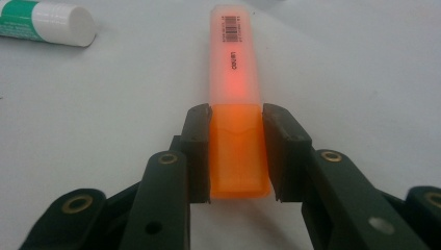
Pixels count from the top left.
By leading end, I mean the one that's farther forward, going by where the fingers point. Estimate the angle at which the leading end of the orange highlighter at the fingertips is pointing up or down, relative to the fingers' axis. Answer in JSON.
{"direction": "up", "degrees": 46}
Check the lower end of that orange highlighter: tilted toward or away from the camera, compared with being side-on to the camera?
Toward.
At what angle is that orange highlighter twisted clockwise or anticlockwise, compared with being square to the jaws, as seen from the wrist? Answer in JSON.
{"direction": "anticlockwise", "degrees": 1}
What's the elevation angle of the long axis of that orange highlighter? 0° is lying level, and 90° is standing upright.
3°.
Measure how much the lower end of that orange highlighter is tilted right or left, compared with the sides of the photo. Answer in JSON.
{"direction": "right", "degrees": 3}
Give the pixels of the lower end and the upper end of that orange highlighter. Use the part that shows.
(238, 198) and (230, 4)
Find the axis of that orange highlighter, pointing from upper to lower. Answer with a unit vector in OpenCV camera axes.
(0.01, 0.90, -0.43)
